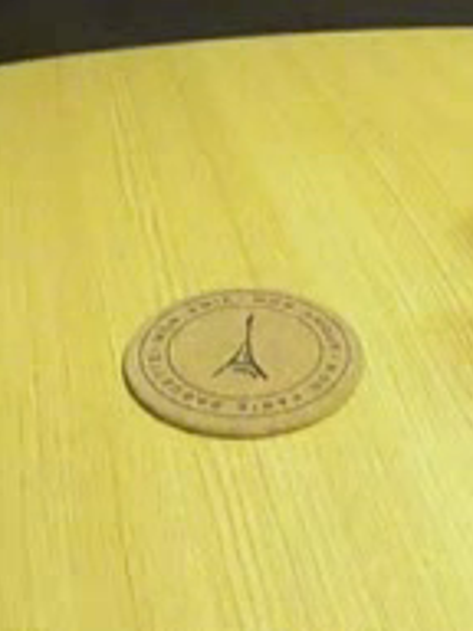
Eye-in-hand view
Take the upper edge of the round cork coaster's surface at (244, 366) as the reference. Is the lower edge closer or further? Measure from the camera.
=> closer
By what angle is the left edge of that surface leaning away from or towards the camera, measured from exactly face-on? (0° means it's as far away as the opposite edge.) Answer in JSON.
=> {"direction": "away", "degrees": 1}
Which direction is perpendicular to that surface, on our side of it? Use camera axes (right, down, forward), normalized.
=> [-0.02, -0.80, -0.60]
